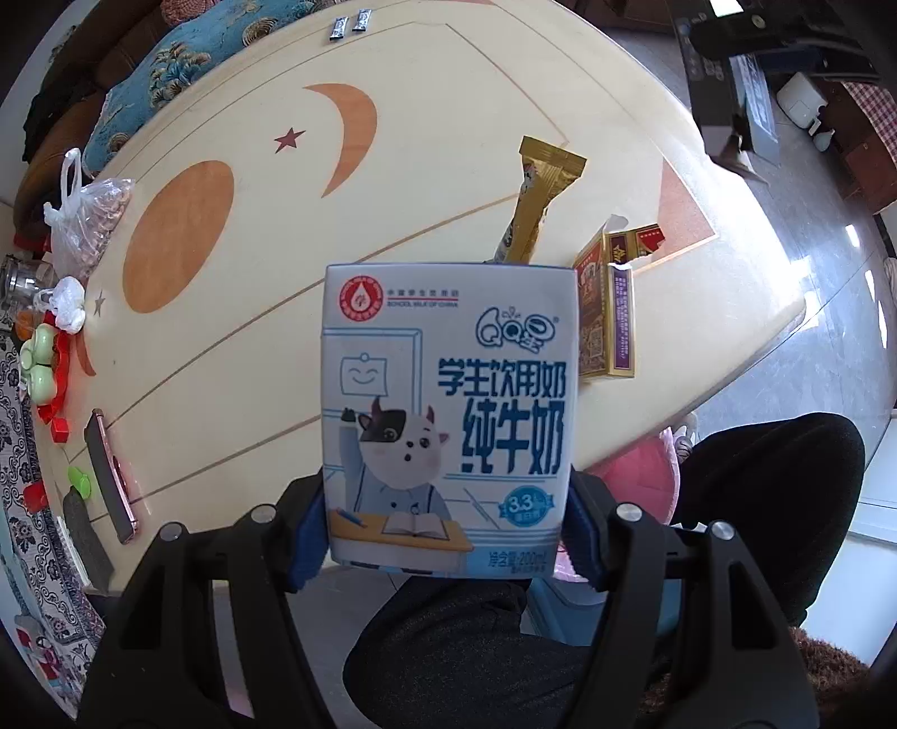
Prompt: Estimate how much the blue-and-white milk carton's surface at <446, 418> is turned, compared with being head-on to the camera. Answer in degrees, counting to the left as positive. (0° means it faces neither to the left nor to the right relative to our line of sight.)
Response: 4

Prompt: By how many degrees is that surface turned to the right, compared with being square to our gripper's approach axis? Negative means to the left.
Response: -4

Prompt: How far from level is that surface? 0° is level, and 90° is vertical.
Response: 8 deg.

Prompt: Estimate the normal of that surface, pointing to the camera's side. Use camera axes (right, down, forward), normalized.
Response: [-0.06, 0.03, -1.00]

